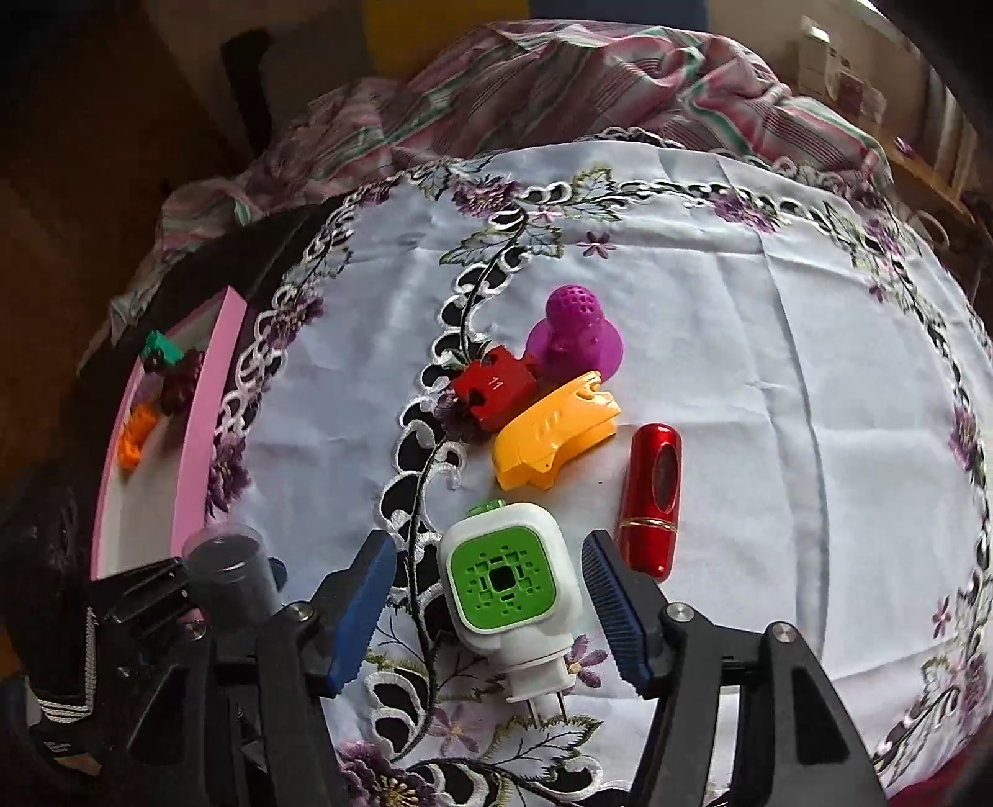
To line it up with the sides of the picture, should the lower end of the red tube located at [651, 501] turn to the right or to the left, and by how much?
Turn it 6° right.
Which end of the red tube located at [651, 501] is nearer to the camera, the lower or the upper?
Lower.
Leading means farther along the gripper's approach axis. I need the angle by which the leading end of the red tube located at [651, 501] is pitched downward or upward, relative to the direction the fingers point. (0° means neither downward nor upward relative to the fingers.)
51° up.
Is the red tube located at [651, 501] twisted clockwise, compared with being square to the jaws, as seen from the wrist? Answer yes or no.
Yes.
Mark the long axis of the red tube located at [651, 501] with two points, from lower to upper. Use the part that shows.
[641, 578] and [657, 423]
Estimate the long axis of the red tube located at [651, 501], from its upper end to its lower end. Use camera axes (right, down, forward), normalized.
[-0.23, 0.85, -0.48]
